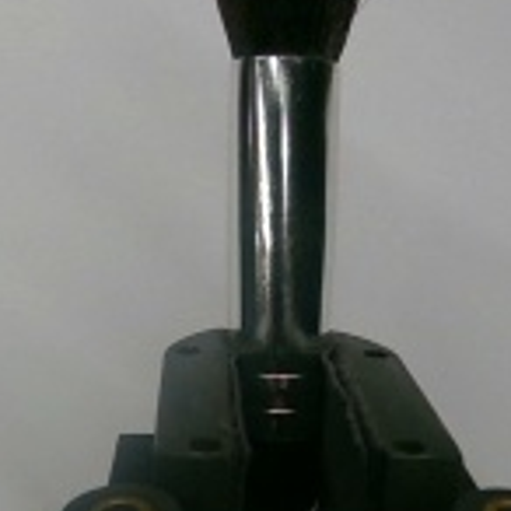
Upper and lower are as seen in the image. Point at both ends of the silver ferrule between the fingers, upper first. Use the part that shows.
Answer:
x=285, y=57 and x=281, y=348
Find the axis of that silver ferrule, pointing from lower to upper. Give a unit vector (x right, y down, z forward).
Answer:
(0.00, -1.00, -0.07)
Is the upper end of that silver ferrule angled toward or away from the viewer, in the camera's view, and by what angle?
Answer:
toward the viewer by 1°
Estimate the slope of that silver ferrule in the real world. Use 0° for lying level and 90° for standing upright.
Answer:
35°
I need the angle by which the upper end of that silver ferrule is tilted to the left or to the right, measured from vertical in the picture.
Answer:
to the right by 1°
